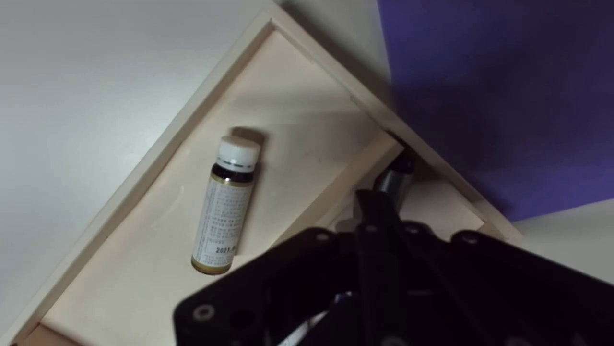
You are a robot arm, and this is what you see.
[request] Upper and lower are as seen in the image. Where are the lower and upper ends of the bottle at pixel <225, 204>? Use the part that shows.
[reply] <210, 274> and <240, 137>
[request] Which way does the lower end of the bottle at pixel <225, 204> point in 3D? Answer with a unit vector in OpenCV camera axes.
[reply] x=-0.26, y=0.94, z=0.23
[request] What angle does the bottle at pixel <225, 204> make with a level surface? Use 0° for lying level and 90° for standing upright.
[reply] 2°
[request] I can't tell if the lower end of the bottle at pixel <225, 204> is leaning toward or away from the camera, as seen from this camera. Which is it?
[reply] away
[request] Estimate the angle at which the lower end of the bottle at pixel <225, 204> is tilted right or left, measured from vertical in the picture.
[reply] 13° left
